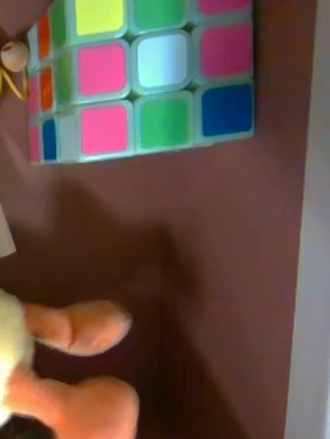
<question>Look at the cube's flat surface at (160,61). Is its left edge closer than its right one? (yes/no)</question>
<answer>yes</answer>
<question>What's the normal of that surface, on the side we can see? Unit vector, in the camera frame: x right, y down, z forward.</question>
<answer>(0.42, 0.06, -0.91)</answer>
